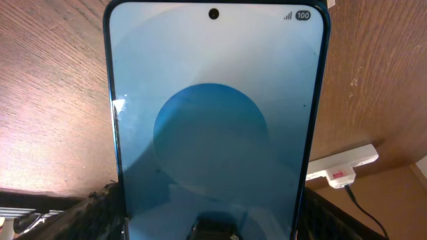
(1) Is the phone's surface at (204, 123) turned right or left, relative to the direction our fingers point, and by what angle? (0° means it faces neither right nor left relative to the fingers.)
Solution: left by 3 deg
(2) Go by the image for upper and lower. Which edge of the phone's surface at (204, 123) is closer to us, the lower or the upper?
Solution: upper
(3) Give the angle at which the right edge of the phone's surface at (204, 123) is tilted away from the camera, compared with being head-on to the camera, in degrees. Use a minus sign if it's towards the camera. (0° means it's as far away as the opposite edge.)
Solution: -5
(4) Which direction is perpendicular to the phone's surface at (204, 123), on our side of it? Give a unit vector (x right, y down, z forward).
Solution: x=-0.05, y=0.30, z=-0.95
